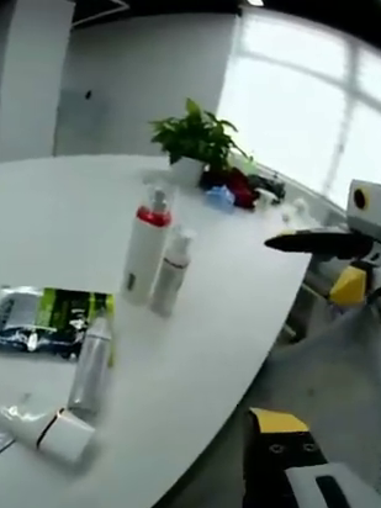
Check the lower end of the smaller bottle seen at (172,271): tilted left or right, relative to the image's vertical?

left

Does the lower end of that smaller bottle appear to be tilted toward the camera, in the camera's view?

nope

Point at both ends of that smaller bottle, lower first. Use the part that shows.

(157,313) and (185,229)

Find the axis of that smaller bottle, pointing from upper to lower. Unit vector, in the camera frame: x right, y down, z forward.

[-0.31, 0.85, 0.42]

